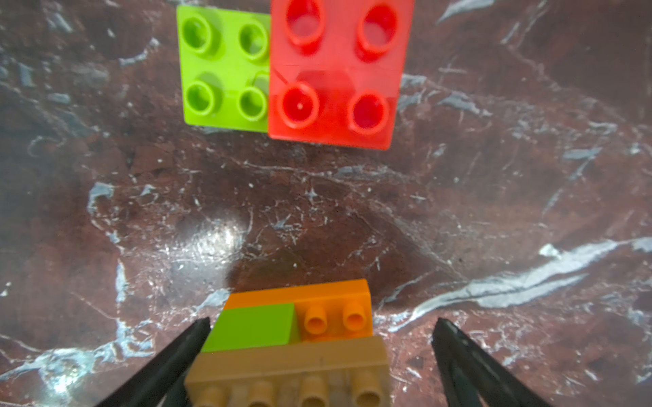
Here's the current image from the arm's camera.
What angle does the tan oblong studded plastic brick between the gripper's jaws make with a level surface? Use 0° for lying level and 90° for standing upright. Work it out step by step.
Ends: left [185, 376]; right [389, 370]
Axis, right to left (right, down, forward): x=-1.00, y=0.04, z=-0.01
Up: x=0.01, y=0.32, z=-0.95
Result: 1°
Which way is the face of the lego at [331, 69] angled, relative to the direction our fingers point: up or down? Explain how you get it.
Normal (right, down, forward): x=-0.02, y=0.32, z=-0.95
Fingers: x=-0.01, y=-0.46, z=0.89
Result: up
